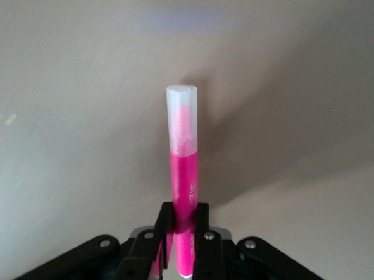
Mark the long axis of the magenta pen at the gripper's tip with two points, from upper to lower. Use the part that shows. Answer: [182, 85] and [185, 278]
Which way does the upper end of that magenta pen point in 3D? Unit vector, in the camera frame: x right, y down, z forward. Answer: [-0.01, -0.95, -0.31]
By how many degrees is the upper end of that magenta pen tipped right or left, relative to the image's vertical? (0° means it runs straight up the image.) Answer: 1° left
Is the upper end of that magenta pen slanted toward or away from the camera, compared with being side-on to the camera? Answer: toward the camera
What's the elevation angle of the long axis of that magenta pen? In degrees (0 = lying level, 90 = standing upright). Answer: 9°
